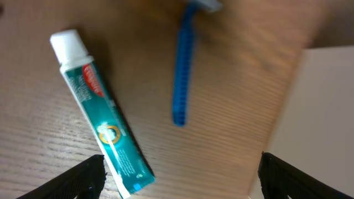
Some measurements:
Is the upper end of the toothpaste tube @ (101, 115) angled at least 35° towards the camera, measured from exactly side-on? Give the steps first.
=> Ends: upper (60, 32); lower (139, 190)
Axis, lower to upper (right, down, forward): [-0.27, -0.89, -0.37]
Result: No
